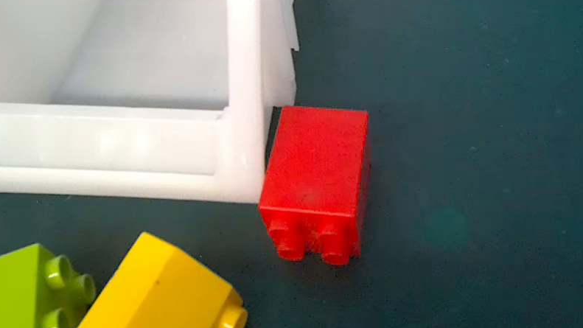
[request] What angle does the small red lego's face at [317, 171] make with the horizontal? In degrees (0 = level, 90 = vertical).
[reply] 3°.
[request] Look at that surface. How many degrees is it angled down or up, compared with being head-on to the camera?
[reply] Up by 28°.
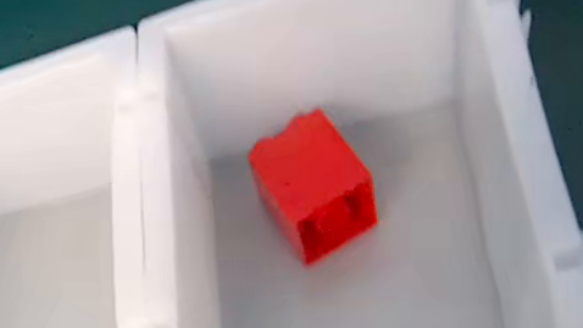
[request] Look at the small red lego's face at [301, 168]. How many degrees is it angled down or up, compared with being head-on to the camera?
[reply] Up by 31°.
